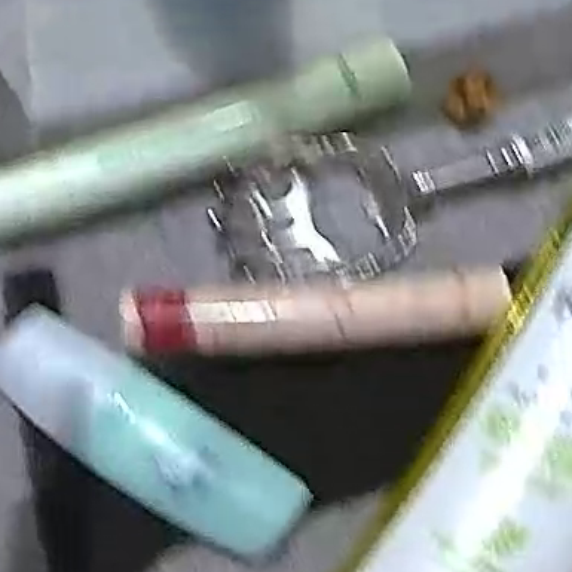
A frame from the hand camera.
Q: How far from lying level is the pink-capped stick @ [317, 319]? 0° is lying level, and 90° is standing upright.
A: 0 degrees
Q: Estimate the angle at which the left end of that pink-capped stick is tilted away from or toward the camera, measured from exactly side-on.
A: 4 degrees toward
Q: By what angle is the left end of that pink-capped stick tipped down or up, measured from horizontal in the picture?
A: 4 degrees down
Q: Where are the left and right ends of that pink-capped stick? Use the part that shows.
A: [122, 324] and [512, 298]
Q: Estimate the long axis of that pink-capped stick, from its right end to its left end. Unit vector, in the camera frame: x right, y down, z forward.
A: x=-1.00, y=0.06, z=-0.03
